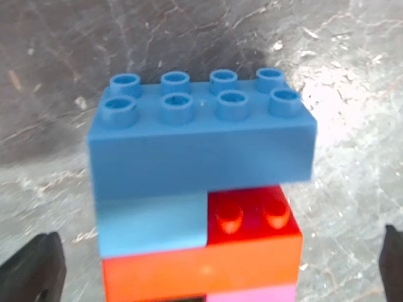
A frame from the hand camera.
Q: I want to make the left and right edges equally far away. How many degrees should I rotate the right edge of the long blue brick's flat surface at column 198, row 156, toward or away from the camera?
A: turn it 7° toward the camera
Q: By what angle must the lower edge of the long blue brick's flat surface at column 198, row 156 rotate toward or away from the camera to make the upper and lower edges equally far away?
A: turn it 31° toward the camera
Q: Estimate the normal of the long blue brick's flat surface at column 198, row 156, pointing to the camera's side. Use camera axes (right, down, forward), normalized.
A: [0.11, 0.51, -0.86]
